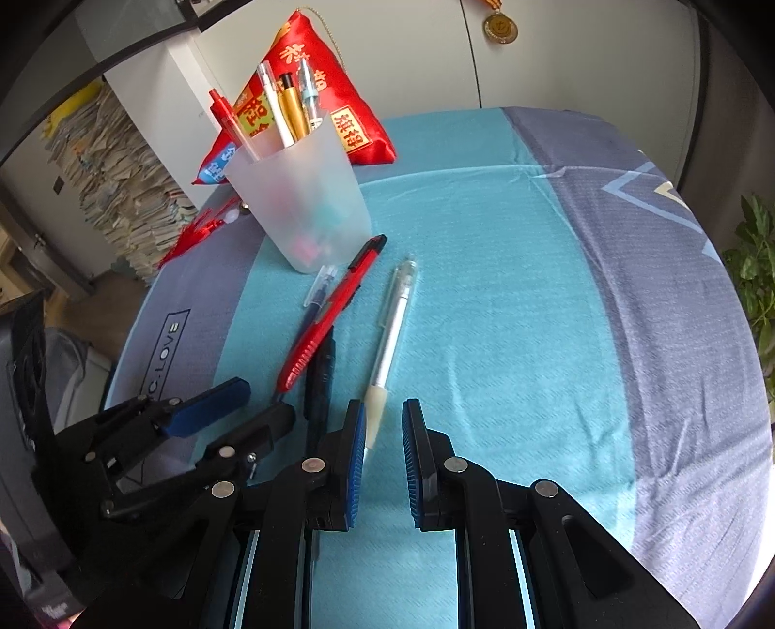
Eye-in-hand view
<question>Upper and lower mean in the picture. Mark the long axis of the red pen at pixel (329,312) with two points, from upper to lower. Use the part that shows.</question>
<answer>(382,233) and (278,393)</answer>
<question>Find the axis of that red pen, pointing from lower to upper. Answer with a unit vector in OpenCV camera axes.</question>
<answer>[0.44, -0.79, 0.43]</answer>
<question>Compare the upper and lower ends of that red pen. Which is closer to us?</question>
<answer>the lower end</answer>
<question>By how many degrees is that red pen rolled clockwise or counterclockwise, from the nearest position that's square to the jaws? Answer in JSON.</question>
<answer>{"direction": "CW", "degrees": 33}</answer>
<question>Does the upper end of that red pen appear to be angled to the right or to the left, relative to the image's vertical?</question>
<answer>right</answer>
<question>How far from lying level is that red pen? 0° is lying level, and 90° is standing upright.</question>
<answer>3 deg</answer>
